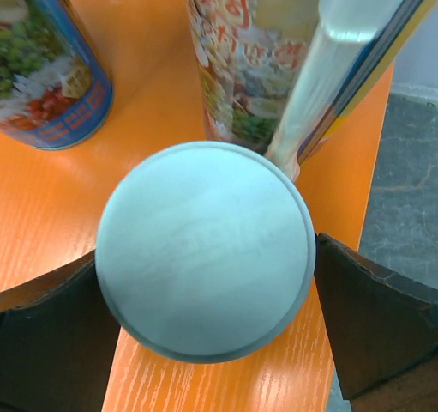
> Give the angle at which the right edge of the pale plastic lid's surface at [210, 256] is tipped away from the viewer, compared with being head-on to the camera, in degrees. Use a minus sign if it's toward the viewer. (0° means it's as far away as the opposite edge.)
-1
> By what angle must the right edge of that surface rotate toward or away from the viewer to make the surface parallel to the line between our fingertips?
Turn it toward the viewer by 1 degree.
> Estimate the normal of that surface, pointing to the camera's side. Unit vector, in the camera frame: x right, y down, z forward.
[0.01, -0.15, -0.99]
